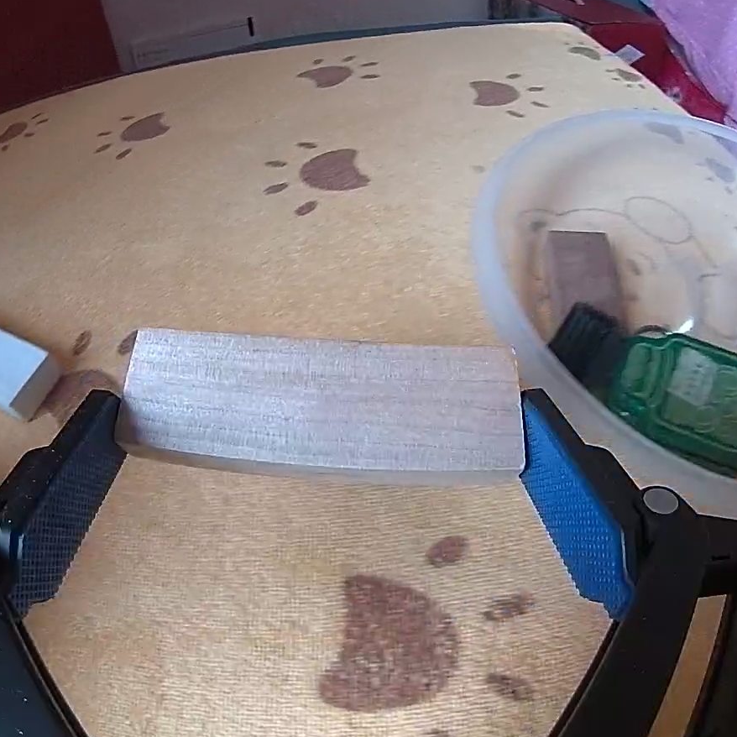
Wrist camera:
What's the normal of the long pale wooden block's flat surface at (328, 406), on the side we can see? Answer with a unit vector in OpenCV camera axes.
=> [0.02, -0.41, -0.91]
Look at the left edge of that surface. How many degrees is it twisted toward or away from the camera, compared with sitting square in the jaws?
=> Away by 3 degrees.
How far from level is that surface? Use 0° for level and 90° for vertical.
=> 11 degrees.
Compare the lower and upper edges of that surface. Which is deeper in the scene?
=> Upper.
